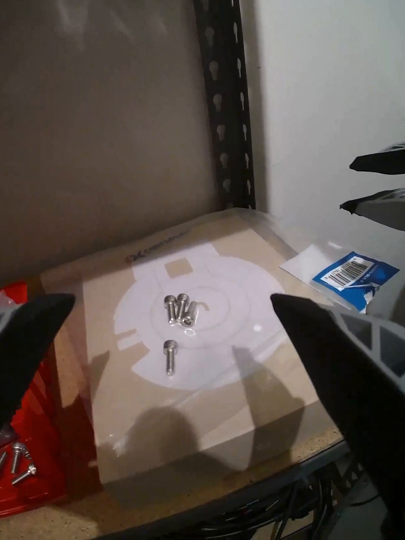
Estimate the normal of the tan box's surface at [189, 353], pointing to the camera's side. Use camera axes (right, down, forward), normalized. x=-0.12, y=-0.77, z=-0.62
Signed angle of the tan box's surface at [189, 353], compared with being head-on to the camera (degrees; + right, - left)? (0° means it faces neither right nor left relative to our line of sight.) -10
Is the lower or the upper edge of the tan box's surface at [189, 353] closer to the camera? lower
